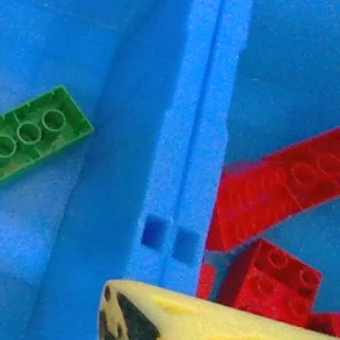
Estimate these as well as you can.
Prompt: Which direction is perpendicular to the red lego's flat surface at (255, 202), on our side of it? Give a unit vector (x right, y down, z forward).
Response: (0.80, -0.08, -0.60)

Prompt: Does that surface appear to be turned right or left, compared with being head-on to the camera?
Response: right

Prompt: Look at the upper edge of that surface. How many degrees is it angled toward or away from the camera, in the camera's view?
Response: away from the camera by 6°

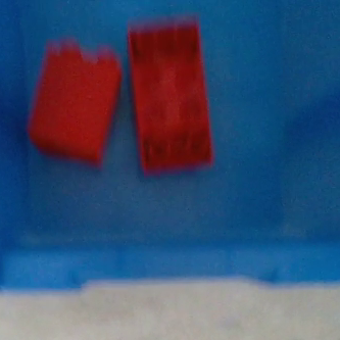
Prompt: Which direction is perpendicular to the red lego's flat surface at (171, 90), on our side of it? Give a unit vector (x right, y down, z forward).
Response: (0.13, -0.23, -0.96)

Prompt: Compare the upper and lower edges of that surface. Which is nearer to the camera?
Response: the lower edge

